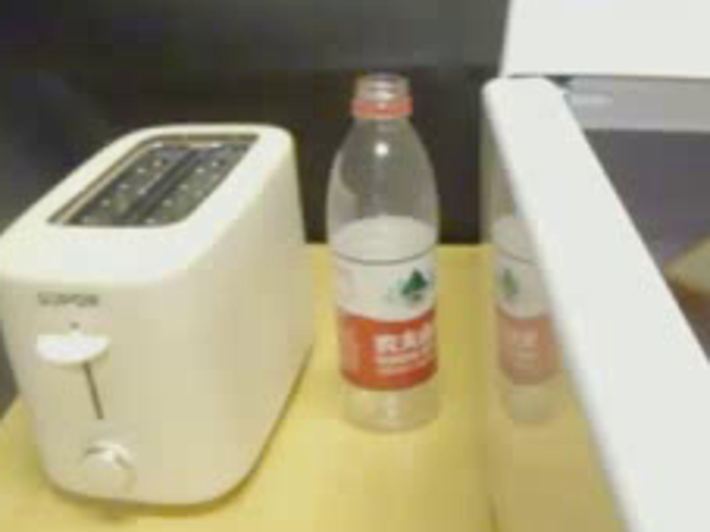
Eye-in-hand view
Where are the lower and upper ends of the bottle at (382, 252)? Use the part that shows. (391, 430) and (380, 73)
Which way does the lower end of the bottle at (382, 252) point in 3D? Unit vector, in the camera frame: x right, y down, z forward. [0.04, 0.96, 0.27]
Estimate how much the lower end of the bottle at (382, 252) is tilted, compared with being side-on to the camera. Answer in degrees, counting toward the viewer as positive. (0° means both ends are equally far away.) -16
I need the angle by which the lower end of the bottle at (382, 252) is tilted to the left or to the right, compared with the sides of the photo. Right by 2°
